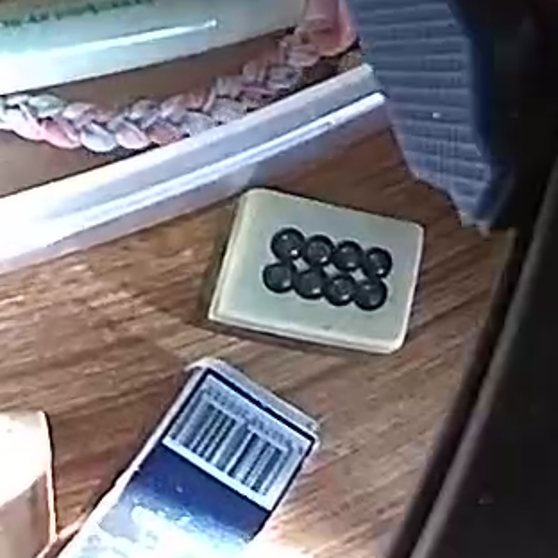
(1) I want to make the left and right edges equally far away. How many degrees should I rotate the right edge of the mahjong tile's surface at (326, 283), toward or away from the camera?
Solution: Turn it 24° toward the camera.
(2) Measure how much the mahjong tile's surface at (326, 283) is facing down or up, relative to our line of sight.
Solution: 11° up.
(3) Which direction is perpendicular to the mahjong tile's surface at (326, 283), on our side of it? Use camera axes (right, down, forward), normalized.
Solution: [0.36, -0.17, -0.92]
